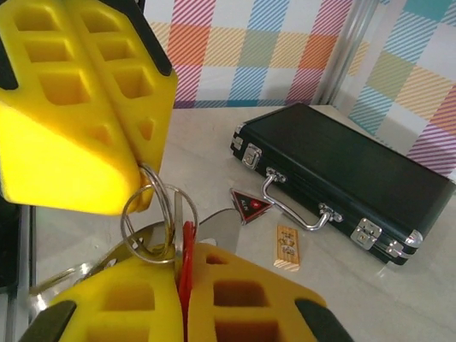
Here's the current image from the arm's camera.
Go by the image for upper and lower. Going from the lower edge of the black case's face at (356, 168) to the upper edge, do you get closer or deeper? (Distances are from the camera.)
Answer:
deeper
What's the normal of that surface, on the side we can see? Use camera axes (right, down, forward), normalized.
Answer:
x=0.23, y=-0.77, z=-0.59
